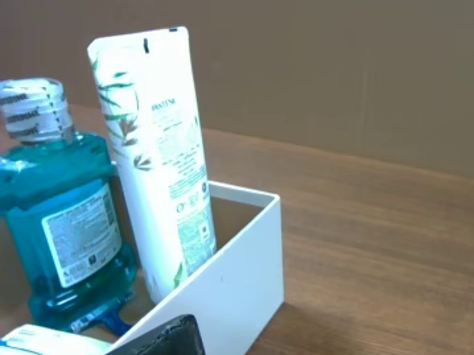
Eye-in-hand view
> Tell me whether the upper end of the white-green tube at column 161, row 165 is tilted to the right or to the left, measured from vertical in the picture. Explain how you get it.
Ends: upper column 134, row 27; lower column 186, row 294
Result: to the left
